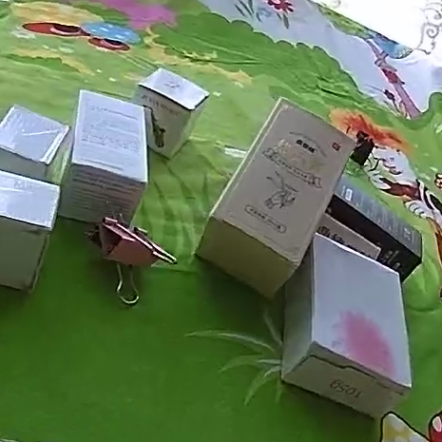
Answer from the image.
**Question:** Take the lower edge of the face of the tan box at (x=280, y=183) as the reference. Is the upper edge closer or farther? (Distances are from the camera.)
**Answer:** farther

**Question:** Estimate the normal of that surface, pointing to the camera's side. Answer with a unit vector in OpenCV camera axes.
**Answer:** [0.22, -0.44, -0.87]

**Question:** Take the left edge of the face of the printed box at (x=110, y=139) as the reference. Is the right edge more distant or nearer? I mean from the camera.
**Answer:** more distant

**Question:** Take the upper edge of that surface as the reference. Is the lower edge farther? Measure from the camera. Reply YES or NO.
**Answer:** NO

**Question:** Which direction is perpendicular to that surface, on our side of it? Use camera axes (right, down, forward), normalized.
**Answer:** [0.42, -0.71, -0.56]

